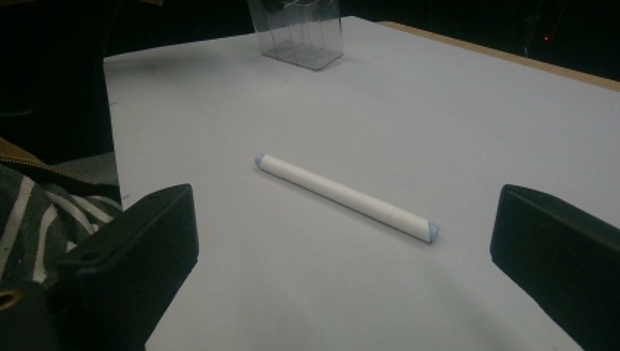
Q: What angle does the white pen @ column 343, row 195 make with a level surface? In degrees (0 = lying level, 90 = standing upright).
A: 0°.
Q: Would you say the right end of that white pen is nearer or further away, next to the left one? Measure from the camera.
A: Nearer.
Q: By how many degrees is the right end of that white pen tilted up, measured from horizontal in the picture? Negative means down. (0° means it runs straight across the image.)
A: -24
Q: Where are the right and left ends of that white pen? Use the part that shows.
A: column 437, row 236 and column 255, row 157
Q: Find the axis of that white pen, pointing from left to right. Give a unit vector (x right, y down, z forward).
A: [0.81, 0.34, -0.48]
